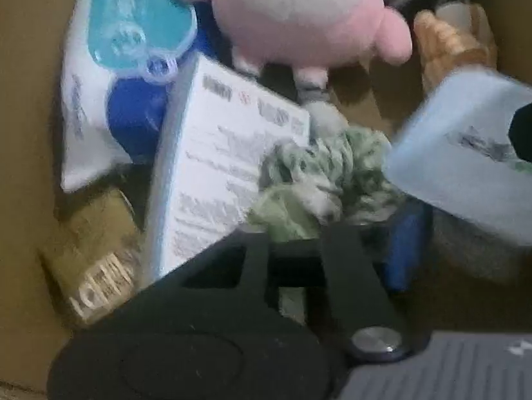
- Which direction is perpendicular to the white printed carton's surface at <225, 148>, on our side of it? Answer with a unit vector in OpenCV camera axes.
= (0.51, -0.28, -0.81)
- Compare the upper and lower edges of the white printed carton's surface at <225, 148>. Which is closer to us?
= Lower.
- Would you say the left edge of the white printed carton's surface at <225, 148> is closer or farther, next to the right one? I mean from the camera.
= Closer.
